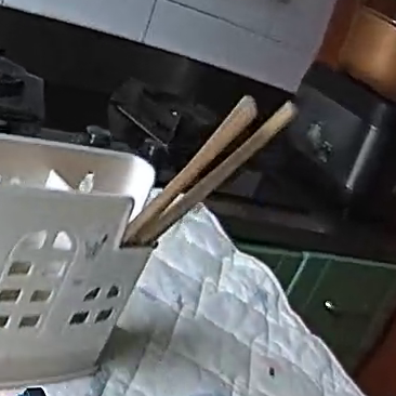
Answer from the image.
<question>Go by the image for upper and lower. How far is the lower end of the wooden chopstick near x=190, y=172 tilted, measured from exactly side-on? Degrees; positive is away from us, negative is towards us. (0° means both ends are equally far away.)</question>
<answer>36</answer>
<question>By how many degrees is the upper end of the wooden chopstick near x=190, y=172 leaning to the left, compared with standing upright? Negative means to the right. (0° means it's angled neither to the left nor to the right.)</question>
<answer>-18</answer>
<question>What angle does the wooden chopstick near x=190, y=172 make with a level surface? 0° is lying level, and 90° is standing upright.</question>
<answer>63°.</answer>
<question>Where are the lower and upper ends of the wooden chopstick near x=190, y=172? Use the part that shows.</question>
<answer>x=122, y=240 and x=255, y=102</answer>
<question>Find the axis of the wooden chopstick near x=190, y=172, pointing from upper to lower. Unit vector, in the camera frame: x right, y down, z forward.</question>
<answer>[-0.59, 0.55, 0.59]</answer>
